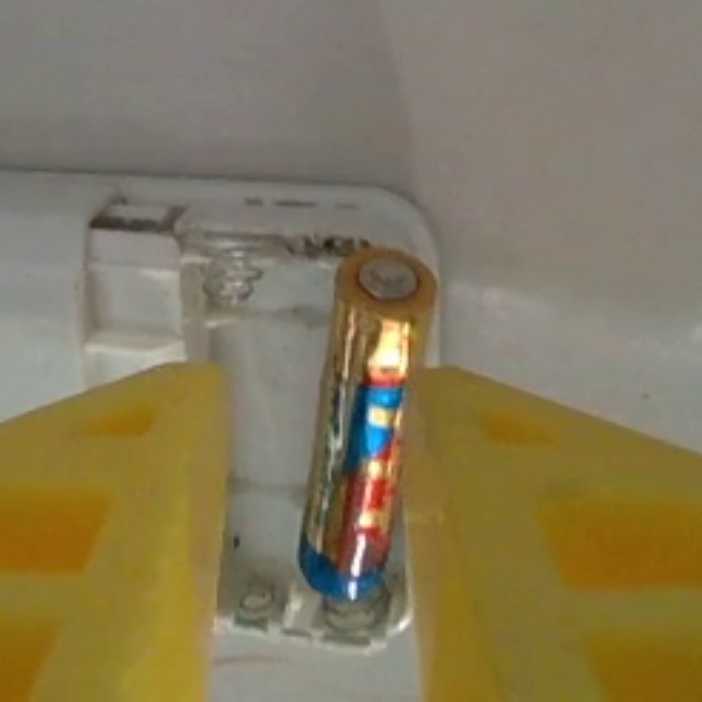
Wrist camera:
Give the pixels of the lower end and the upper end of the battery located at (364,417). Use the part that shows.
(335,599) and (391,250)

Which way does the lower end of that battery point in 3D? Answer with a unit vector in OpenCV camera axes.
x=-0.14, y=0.84, z=0.52

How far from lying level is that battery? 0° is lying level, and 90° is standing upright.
2 deg.

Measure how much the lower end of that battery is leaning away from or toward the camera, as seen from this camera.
Away by 35 deg.

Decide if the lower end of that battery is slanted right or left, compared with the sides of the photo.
Left.

